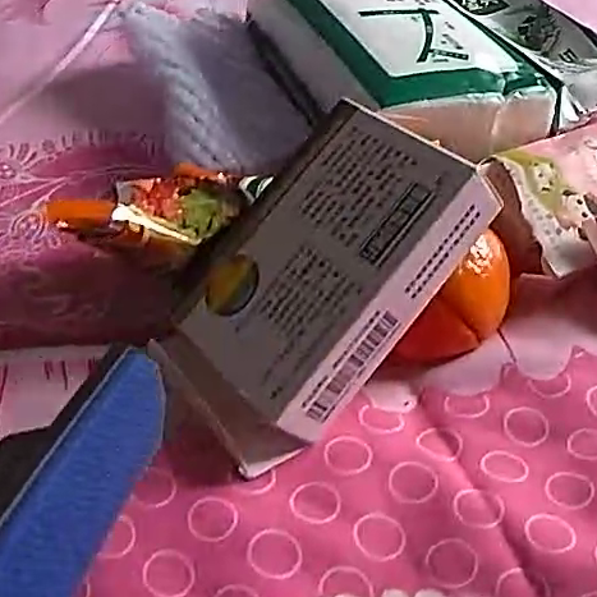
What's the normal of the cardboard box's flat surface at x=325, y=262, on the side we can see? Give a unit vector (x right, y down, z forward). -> x=-0.52, y=-0.42, z=-0.74
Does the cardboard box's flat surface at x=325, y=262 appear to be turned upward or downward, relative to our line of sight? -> Upward
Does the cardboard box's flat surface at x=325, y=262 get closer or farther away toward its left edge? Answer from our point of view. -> Farther away
